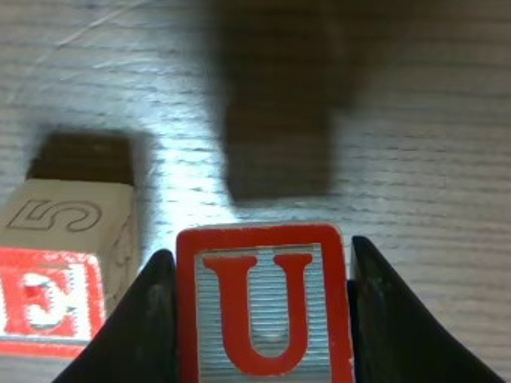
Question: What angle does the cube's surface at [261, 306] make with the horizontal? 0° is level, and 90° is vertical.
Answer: 34 degrees

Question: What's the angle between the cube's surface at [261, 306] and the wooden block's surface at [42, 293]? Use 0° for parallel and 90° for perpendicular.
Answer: 33 degrees

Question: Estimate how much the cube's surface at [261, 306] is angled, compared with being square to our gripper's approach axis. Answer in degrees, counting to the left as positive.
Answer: 2

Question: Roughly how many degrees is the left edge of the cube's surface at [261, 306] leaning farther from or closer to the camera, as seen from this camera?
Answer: 0 degrees

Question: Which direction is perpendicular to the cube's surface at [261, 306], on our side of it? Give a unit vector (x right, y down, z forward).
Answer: [-0.01, -0.10, -0.99]

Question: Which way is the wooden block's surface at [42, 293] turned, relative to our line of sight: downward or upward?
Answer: down

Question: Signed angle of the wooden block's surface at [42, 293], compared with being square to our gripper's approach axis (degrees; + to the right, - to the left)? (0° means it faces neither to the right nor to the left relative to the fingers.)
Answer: -1

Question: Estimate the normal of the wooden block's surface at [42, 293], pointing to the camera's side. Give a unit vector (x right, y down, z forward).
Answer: [-0.01, 0.46, -0.89]

